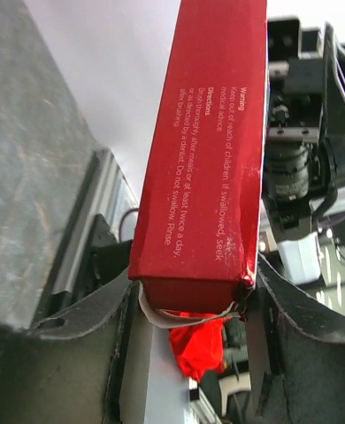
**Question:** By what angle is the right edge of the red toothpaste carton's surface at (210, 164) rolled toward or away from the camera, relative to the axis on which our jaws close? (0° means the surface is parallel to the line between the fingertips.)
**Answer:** toward by 3 degrees

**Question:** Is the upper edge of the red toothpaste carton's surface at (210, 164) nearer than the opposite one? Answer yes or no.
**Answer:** no

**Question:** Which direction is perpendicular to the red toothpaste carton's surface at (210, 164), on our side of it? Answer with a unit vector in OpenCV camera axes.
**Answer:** (-0.14, -0.42, -0.90)

